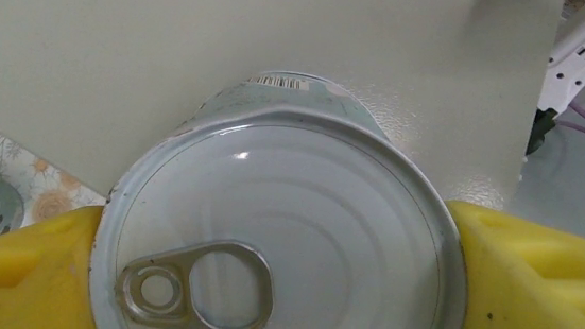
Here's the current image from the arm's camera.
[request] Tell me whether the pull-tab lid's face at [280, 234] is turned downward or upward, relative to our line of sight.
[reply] Down
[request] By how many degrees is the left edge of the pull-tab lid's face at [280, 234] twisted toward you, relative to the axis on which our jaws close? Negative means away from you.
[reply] 0
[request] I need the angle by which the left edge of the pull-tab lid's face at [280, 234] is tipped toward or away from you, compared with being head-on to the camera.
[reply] Toward by 1 degree
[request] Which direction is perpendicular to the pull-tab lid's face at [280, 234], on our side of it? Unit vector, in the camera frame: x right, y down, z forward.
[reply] (0.04, 0.24, -0.97)
